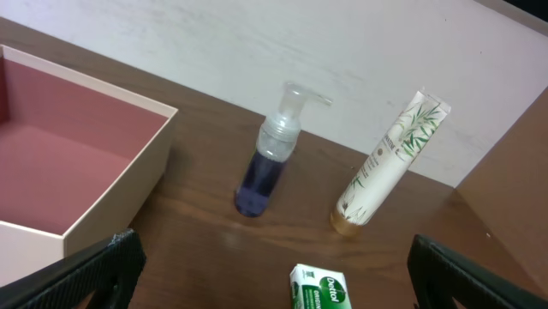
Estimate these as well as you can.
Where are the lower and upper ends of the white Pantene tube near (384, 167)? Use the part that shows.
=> (339, 232) and (433, 96)
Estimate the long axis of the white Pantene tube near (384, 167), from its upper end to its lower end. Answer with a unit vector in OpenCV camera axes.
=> x=-0.37, y=0.81, z=0.45
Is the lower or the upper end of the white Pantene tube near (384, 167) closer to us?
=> Upper
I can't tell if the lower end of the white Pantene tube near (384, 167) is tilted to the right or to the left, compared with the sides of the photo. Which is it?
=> Left
